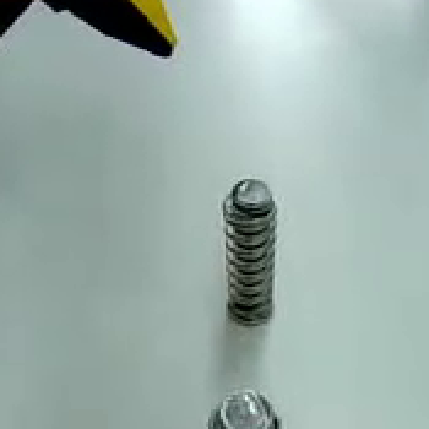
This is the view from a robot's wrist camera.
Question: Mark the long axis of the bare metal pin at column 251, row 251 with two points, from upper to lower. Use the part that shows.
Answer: column 252, row 180 and column 249, row 322

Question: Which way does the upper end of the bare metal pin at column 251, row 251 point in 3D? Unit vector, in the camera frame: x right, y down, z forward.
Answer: x=-0.05, y=-0.71, z=-0.71

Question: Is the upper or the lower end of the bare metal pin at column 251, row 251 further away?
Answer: lower

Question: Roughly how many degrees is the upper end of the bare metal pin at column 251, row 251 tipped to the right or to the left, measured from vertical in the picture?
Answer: 1 deg right

